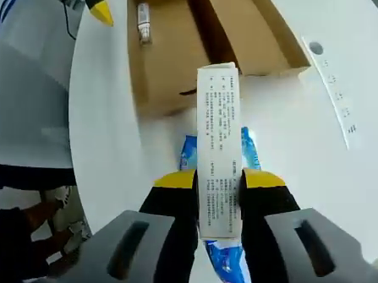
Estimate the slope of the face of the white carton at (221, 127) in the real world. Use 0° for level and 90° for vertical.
8 degrees
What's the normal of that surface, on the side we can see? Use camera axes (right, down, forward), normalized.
(-0.23, -0.02, -0.97)
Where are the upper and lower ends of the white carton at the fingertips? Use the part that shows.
(217, 62) and (219, 239)
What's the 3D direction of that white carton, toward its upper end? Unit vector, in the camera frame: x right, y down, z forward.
(0.02, -1.00, 0.05)
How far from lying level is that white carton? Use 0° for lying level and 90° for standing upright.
2 degrees
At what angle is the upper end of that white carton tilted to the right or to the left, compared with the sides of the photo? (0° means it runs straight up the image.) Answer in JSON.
{"direction": "left", "degrees": 1}
